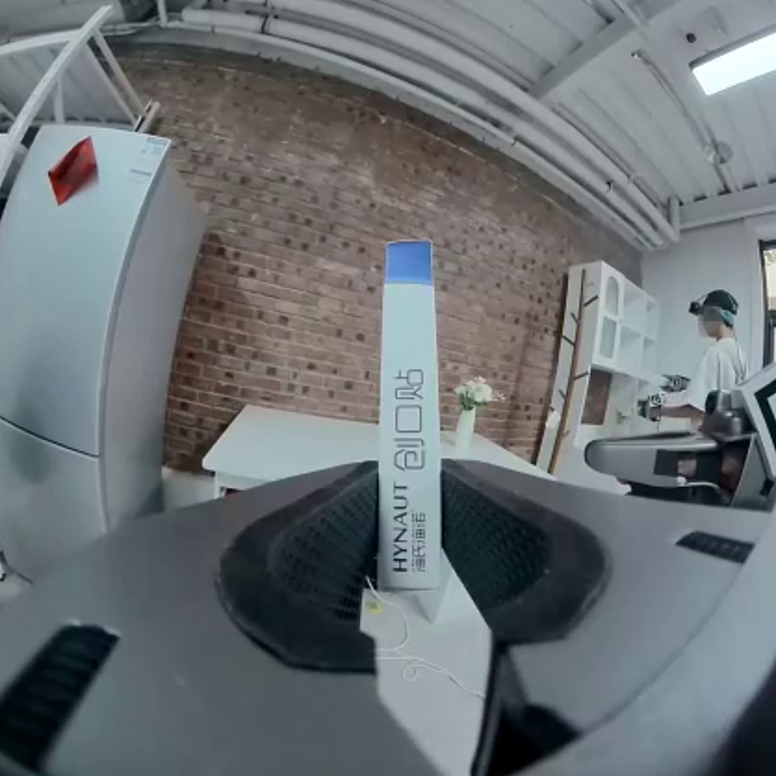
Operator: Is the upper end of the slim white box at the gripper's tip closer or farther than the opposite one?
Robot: Farther.
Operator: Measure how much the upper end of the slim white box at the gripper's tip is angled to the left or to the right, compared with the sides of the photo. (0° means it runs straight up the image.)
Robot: Left by 1 degree.
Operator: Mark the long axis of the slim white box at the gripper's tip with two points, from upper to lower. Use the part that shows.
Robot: (409, 242) and (413, 589)
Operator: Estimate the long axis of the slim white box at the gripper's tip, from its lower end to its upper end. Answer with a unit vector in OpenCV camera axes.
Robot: (0.01, -0.98, 0.18)
